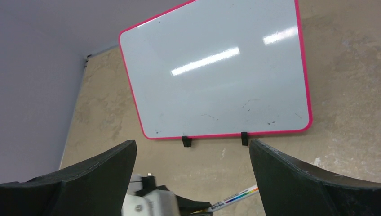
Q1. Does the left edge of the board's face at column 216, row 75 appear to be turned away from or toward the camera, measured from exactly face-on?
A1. Away.

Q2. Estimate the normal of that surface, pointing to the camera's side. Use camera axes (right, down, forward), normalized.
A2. x=-0.46, y=0.24, z=-0.85

